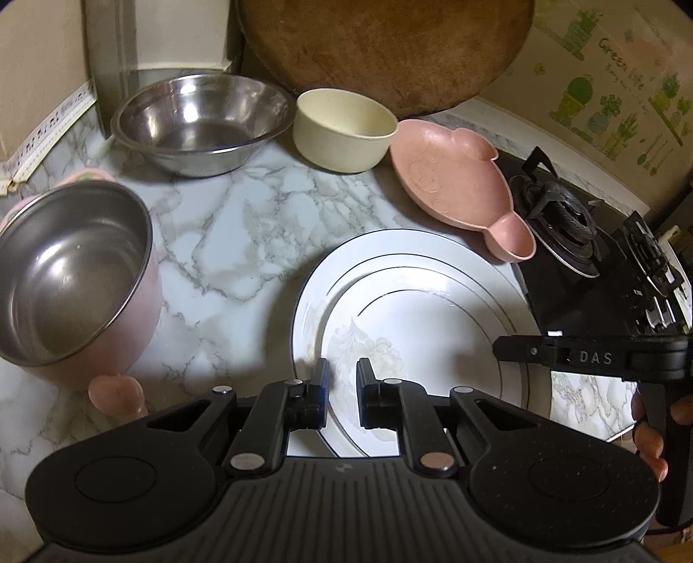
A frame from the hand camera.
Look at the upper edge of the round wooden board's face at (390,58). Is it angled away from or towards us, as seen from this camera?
Towards us
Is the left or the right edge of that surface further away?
The right edge
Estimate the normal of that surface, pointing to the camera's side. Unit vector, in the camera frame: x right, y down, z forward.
[0.13, 0.86, -0.50]
